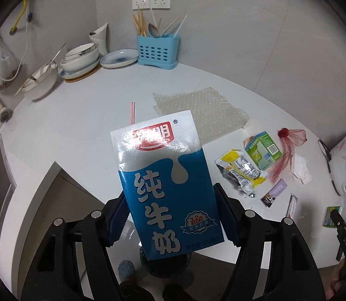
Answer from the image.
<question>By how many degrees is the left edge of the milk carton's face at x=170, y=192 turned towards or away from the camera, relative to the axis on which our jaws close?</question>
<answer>0°.</answer>
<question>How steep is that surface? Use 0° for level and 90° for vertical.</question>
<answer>21°.</answer>
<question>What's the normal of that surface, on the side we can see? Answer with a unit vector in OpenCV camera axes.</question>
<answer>(0.02, -0.17, -0.99)</answer>
